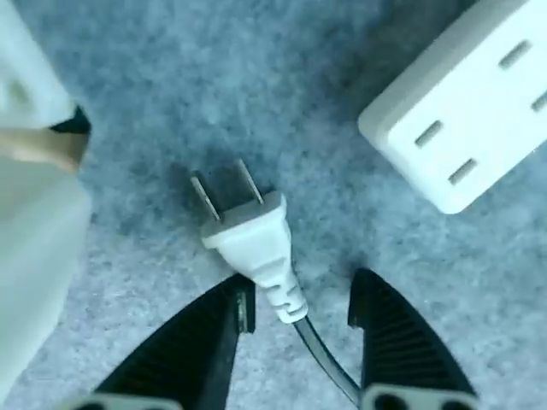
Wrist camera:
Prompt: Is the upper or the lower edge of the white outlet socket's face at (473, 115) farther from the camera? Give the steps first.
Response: Normal (right, down, forward): (0.02, 0.42, -0.91)
Result: the lower edge

